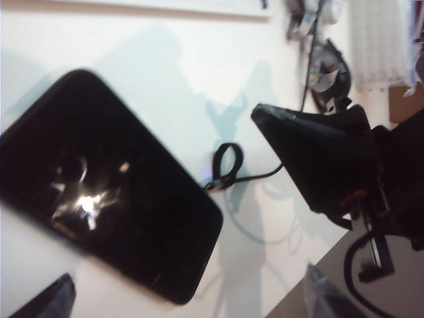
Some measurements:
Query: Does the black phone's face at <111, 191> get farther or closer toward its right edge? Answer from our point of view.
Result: Farther
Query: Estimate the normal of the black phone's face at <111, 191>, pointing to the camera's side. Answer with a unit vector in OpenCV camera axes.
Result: x=0.79, y=0.01, z=-0.62
